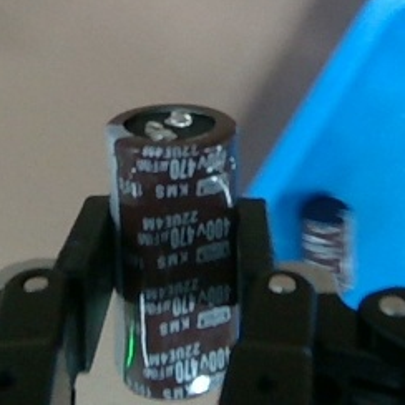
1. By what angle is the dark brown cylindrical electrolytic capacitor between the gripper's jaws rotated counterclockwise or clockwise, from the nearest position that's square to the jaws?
0 degrees
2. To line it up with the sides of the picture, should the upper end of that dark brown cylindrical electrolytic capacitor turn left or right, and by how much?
turn it right by 2 degrees
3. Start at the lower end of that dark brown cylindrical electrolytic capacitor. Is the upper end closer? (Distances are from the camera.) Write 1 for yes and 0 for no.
1
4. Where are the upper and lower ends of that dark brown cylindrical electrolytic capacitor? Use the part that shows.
<169, 105> and <180, 398>
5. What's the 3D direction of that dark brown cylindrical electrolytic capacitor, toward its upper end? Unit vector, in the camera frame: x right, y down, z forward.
x=-0.03, y=-0.92, z=-0.39
